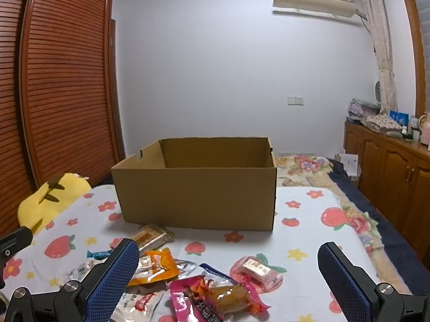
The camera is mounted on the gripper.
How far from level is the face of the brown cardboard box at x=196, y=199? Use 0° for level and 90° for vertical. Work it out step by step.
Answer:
Normal (right, down, forward): [-0.17, 0.36, -0.92]
Up: [-0.06, -0.95, -0.30]
Result: 87°
